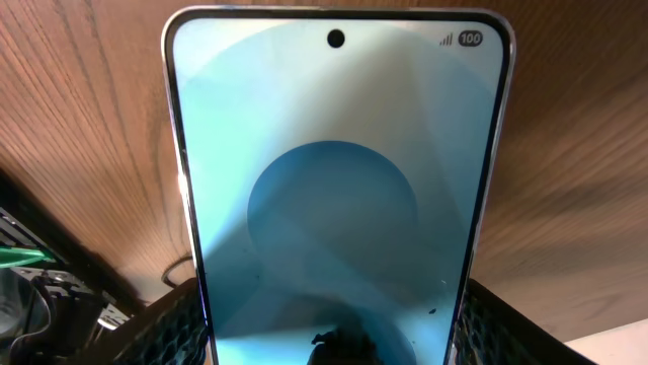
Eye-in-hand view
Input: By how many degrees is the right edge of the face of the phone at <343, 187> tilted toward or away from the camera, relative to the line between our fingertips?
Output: 1 degree toward
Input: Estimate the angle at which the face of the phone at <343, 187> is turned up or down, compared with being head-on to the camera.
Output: 21 degrees down
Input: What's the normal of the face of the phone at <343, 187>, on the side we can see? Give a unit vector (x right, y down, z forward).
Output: (-0.03, 0.34, -0.94)
